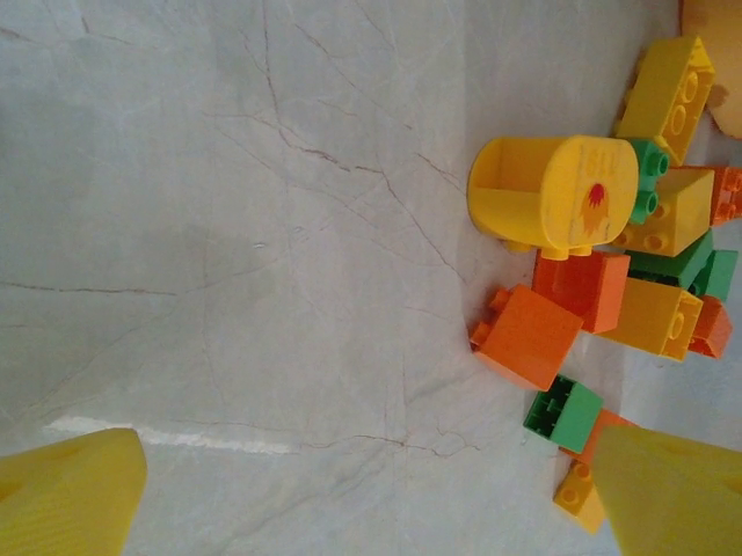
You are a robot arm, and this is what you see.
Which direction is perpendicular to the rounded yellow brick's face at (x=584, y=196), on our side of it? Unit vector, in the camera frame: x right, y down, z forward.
x=0.58, y=0.22, z=-0.78

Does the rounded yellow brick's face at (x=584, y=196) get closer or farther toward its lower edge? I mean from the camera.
farther

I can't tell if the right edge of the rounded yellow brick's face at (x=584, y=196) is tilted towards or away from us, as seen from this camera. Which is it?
away from us

